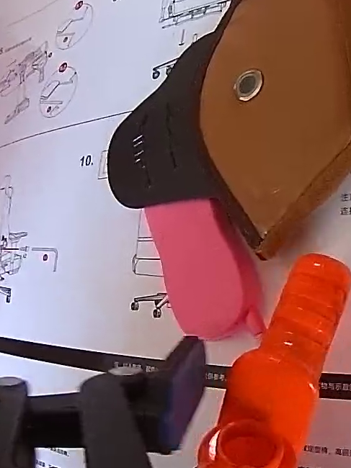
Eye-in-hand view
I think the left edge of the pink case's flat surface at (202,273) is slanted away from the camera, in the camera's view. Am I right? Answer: Yes
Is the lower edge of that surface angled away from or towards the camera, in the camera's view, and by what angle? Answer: 9 degrees towards the camera
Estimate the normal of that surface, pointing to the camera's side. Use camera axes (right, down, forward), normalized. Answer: [-0.59, -0.19, -0.78]
